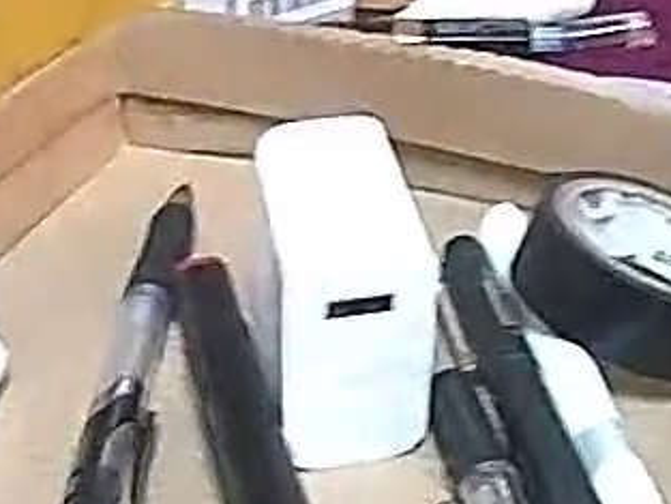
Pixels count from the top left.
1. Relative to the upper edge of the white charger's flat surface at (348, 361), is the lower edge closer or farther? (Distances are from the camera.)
Farther
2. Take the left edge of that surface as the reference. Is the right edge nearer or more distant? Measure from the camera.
More distant
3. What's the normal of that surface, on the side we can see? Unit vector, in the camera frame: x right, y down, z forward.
[0.22, 0.45, -0.87]
